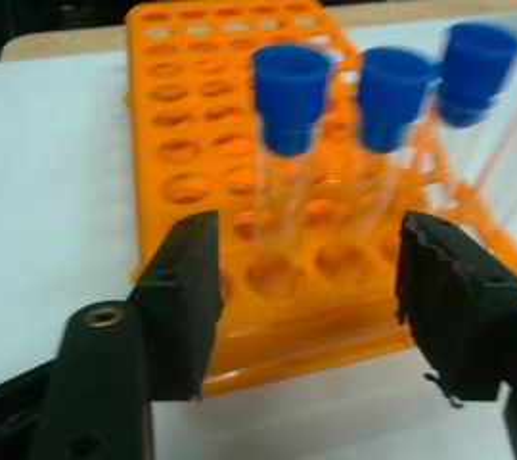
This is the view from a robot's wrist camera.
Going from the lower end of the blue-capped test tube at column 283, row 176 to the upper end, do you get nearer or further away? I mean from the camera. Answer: Nearer.
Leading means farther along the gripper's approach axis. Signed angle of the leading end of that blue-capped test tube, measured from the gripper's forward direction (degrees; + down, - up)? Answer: 58
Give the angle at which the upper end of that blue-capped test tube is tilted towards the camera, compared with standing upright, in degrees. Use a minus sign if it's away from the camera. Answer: 0
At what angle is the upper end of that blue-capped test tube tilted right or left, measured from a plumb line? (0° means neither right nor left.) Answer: Right by 1°.
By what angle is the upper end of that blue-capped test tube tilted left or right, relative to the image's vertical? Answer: Right by 5°.
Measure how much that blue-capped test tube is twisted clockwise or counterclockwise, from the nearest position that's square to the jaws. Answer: Clockwise by 3°.
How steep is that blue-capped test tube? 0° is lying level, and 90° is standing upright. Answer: 89°.
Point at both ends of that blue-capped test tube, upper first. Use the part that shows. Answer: column 295, row 45 and column 272, row 297
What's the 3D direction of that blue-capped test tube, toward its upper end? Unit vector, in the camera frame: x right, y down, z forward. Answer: (0.02, -0.66, -0.75)
